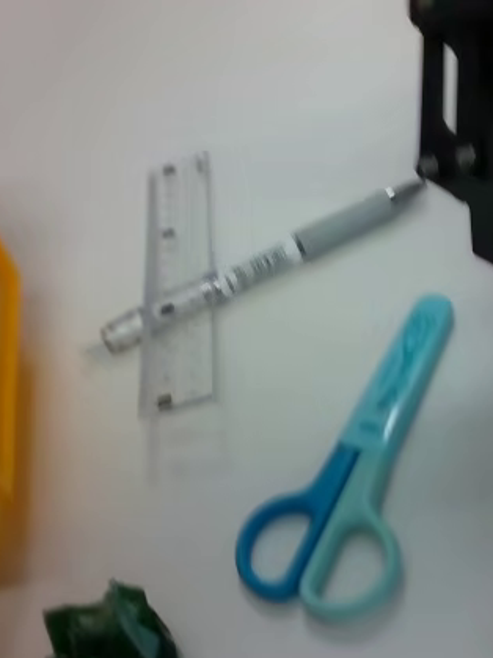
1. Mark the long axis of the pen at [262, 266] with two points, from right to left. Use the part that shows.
[426, 187] and [103, 342]
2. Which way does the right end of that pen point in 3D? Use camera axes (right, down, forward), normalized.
[0.90, -0.43, 0.04]
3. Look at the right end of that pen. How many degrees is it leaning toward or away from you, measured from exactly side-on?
Away from me by 5°.
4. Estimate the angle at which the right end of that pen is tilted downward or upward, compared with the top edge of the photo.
Upward by 26°.
